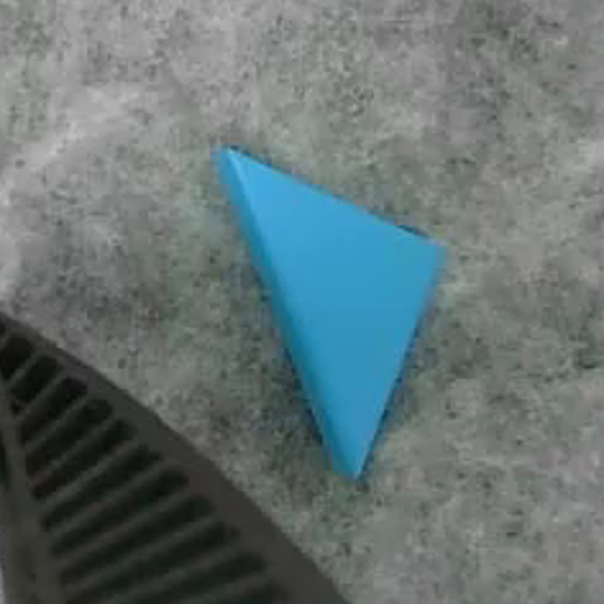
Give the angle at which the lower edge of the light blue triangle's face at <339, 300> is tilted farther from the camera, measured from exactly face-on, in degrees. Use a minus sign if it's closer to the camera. 1
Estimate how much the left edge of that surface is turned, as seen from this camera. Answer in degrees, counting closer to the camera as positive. 21
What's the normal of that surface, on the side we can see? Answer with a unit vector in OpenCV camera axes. x=0.33, y=0.02, z=-0.94
